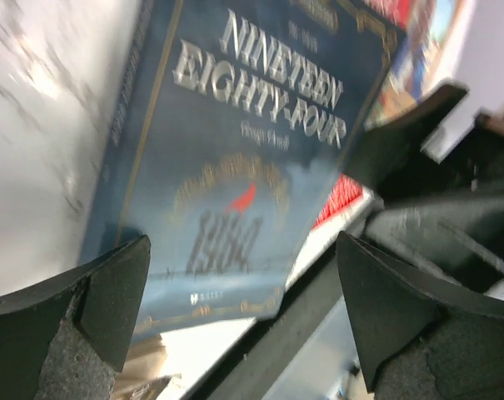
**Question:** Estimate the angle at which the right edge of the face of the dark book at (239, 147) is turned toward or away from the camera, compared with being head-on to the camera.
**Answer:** away from the camera by 37°

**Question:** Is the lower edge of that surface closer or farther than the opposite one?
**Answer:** farther

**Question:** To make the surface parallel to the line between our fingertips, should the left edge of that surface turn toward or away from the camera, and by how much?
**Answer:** turn it away from the camera by 36°

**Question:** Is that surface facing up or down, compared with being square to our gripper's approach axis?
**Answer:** up

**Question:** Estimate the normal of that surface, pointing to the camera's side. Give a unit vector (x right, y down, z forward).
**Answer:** [0.61, 0.39, -0.69]

